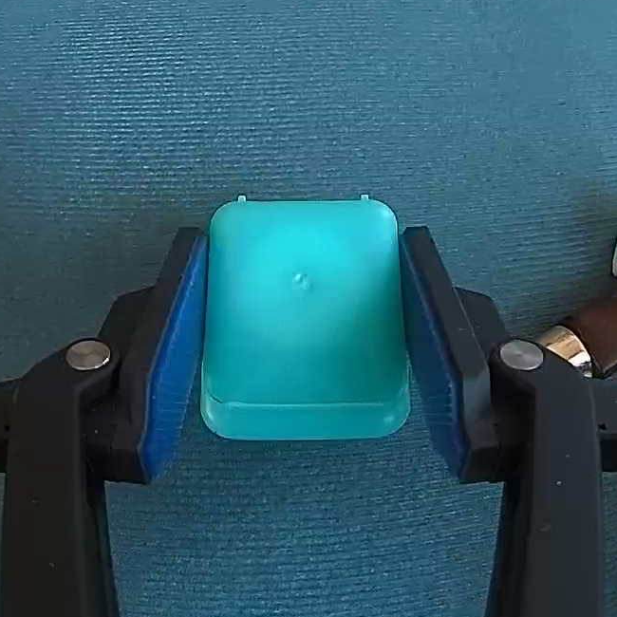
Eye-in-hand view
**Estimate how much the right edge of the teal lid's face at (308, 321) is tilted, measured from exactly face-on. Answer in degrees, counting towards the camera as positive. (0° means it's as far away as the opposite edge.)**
-3

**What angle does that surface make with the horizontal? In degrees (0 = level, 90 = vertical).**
15 deg

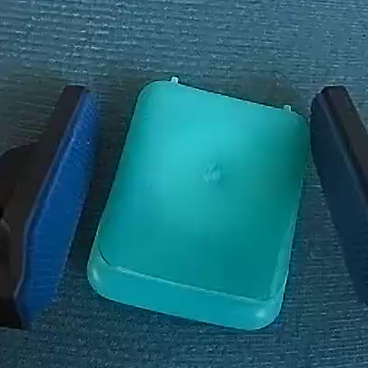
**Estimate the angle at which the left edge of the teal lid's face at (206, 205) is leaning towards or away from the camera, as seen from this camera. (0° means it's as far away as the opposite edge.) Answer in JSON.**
{"direction": "towards", "degrees": 7}

